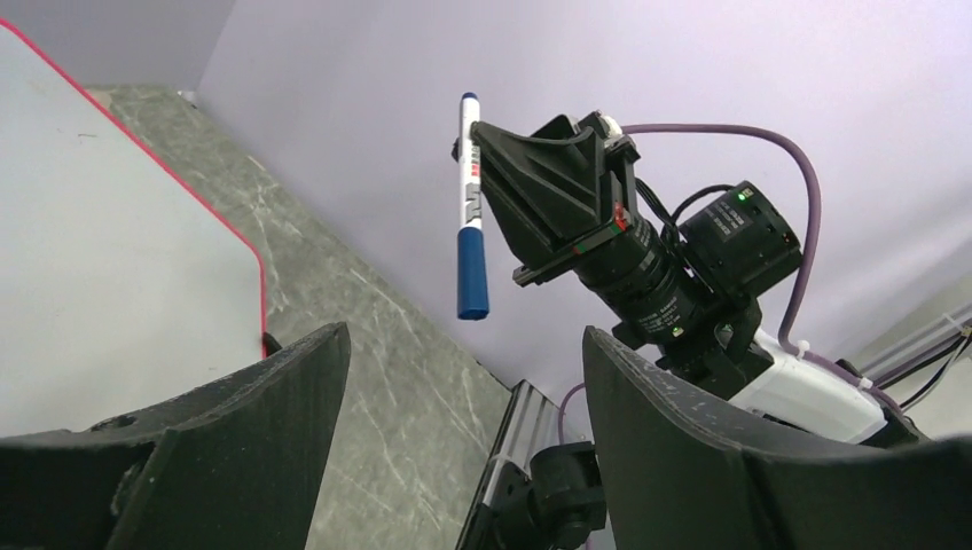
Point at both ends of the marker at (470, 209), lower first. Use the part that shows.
(474, 320) and (465, 93)
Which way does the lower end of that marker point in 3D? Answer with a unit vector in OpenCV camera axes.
x=0.05, y=0.81, z=-0.59
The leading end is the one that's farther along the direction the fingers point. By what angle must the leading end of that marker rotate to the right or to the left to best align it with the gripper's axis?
Turn it right by 3 deg.
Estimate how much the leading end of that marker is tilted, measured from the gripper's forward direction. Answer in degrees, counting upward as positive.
3
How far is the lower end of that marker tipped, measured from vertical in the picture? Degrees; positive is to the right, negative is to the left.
2
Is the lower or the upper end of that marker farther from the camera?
Upper.
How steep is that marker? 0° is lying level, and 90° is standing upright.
15 deg.
